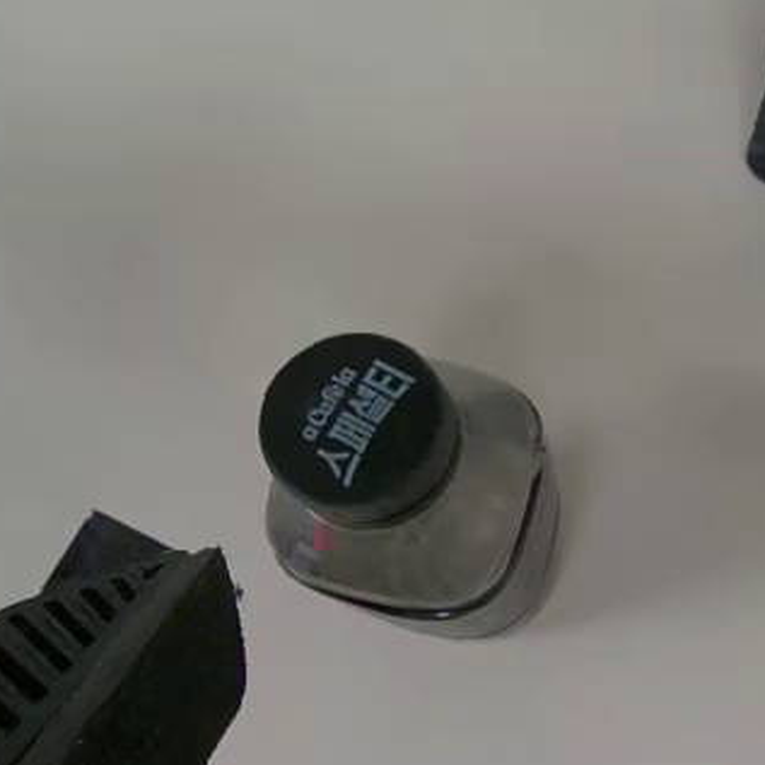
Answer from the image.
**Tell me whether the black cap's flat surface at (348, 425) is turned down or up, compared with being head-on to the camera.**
up

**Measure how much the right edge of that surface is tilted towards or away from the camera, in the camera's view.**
towards by 17°

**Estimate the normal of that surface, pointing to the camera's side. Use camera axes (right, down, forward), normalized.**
(-0.25, -0.34, -0.91)

